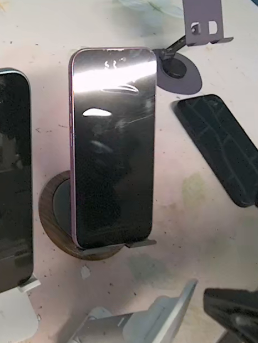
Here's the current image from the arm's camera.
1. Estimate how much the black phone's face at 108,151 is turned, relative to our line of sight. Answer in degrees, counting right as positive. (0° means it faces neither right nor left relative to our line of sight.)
26
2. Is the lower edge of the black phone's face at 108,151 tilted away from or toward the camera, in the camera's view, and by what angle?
away by 8 degrees
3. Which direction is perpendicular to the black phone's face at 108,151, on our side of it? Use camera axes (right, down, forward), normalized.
(0.48, 0.17, -0.86)
